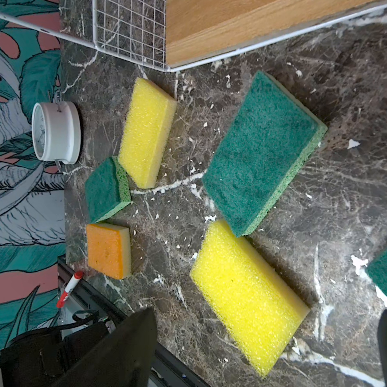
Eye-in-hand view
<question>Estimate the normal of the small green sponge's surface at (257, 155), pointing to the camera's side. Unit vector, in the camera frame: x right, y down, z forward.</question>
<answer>[-0.79, 0.09, -0.60]</answer>
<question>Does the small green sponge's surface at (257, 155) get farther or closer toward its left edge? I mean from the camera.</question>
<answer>Farther</answer>
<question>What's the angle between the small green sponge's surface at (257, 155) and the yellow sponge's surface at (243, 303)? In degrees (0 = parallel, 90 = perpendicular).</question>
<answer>0°</answer>
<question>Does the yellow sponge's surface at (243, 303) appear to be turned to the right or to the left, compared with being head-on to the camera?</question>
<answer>Left</answer>
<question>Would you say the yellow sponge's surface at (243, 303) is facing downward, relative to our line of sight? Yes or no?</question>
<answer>Yes</answer>
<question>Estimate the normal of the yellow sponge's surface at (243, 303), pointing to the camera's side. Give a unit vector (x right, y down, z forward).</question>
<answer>[-0.80, 0.08, -0.60]</answer>
